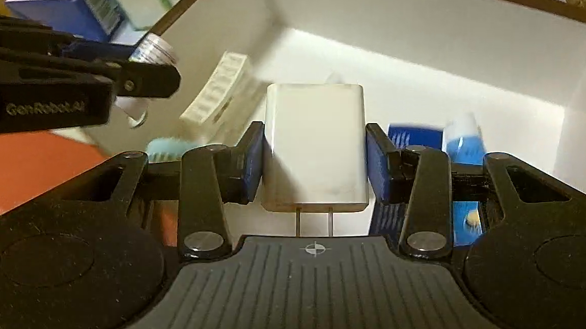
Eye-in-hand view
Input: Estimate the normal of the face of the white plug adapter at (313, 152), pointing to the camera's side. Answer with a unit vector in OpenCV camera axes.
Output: (-0.08, -0.32, -0.94)
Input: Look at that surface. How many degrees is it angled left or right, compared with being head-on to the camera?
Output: left by 2°
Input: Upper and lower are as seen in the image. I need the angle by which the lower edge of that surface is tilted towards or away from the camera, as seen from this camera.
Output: towards the camera by 20°
